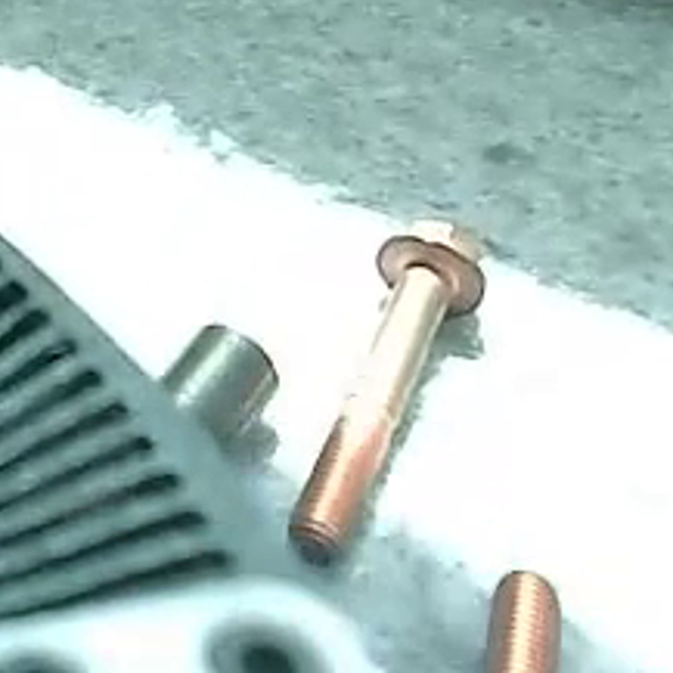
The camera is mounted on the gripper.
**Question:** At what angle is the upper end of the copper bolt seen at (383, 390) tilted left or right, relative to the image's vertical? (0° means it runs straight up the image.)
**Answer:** right by 23 deg

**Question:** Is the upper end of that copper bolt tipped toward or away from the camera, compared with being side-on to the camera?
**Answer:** away from the camera

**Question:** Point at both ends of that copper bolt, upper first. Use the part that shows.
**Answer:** (453, 225) and (311, 559)

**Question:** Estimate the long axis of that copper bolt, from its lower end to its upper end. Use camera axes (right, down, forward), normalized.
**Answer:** [0.35, -0.70, 0.62]

